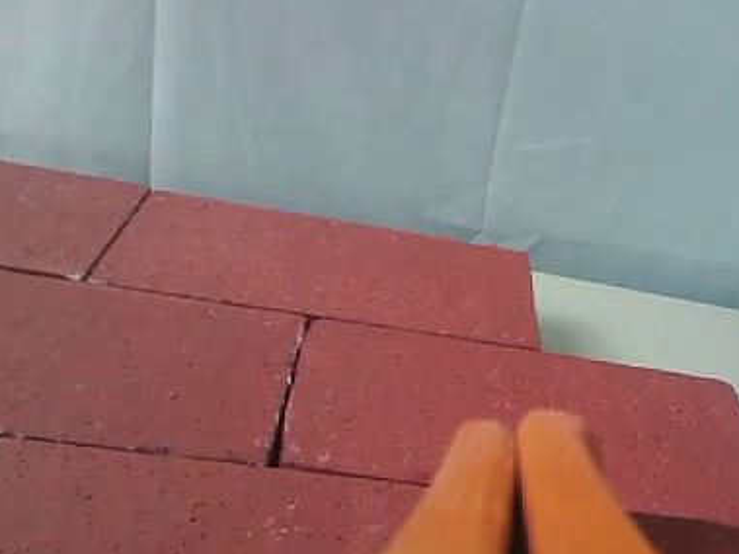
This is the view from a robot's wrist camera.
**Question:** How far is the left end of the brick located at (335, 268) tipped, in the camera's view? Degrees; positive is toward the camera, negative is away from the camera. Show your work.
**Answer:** Ends: left (103, 228); right (545, 304)
Axis, right to left (right, down, forward): x=-0.98, y=-0.18, z=0.00
Result: -2

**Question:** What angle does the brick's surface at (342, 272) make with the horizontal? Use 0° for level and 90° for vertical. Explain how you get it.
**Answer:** Normal (right, down, forward): x=0.15, y=-0.86, z=-0.49
Up: x=0.15, y=-0.86, z=-0.49
Result: 0 degrees

